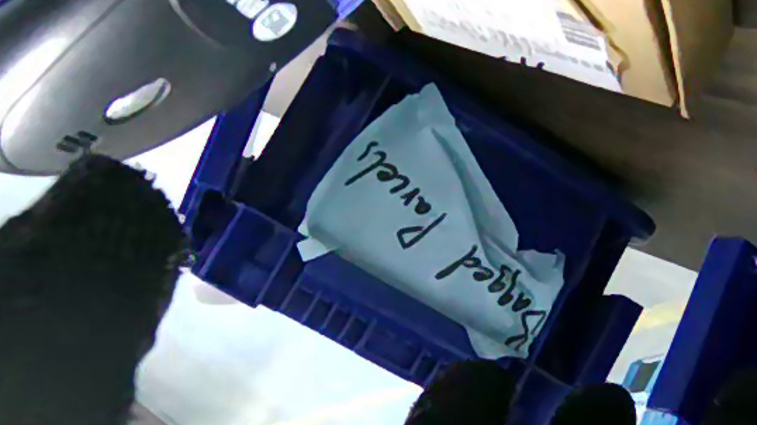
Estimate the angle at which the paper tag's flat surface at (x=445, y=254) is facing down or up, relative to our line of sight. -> up by 2°
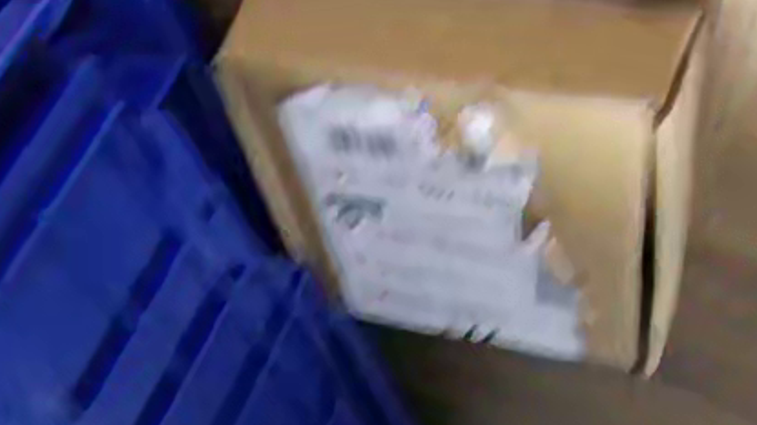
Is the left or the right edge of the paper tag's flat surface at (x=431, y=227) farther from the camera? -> the left edge
